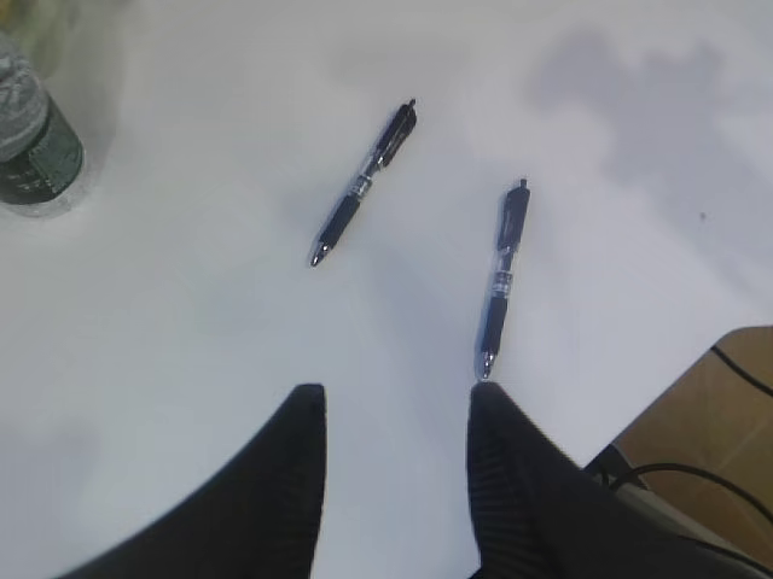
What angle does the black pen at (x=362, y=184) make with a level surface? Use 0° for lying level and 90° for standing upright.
1°
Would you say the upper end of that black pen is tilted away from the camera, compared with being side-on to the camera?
yep
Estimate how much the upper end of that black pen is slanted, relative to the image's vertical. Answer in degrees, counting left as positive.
-33
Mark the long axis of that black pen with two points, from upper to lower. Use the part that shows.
(x=416, y=100) and (x=310, y=264)
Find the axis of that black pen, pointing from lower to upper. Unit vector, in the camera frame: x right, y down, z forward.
x=0.48, y=-0.82, z=0.30
